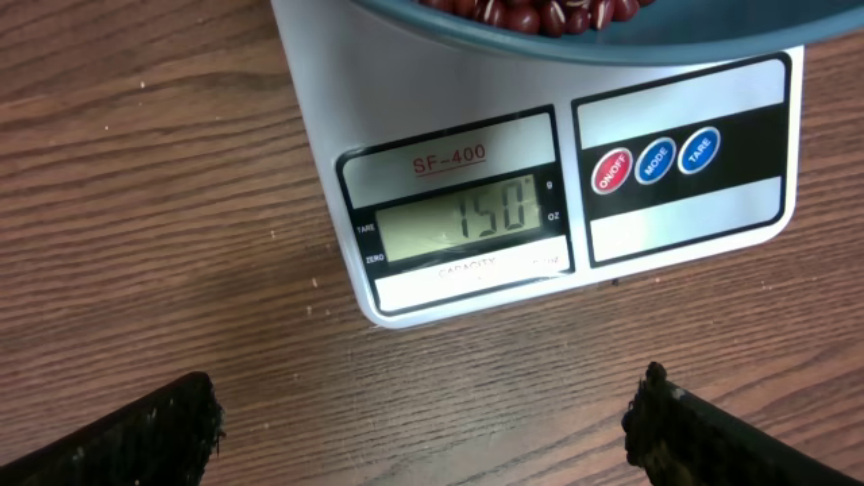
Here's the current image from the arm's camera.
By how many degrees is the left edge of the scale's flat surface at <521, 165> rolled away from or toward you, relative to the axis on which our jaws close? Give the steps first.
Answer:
Normal (right, down, forward): x=0.06, y=0.29, z=-0.95
Line between the fingertips: x=1.00, y=0.01, z=0.00
Result: toward by 4°
